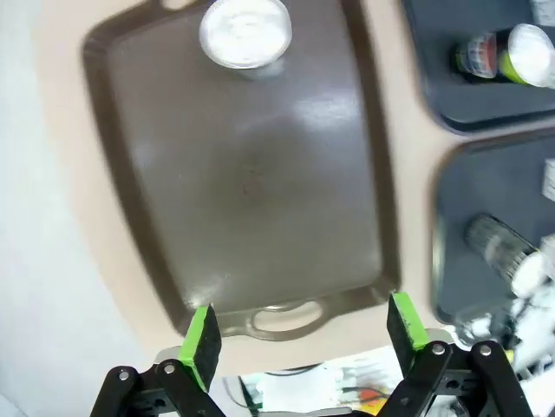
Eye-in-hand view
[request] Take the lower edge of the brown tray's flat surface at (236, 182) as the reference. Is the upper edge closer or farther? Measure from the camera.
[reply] closer
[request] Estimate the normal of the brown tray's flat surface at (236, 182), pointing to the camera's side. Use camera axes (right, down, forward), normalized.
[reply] [0.00, 0.34, -0.94]
